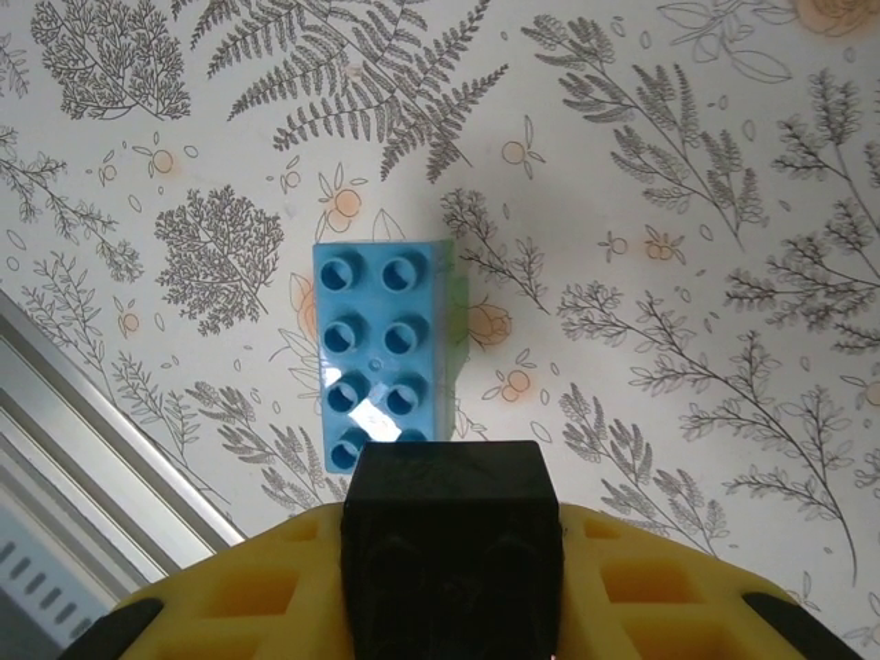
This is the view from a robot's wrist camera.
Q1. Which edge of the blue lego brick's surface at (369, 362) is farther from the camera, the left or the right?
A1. Left.

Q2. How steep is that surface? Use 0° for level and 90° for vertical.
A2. 2°.

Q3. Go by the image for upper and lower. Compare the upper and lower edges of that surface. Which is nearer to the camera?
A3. Upper.

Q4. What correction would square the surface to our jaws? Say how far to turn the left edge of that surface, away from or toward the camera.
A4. Turn it toward the camera by 7°.

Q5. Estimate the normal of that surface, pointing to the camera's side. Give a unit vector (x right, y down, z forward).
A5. x=-0.13, y=0.19, z=-0.97

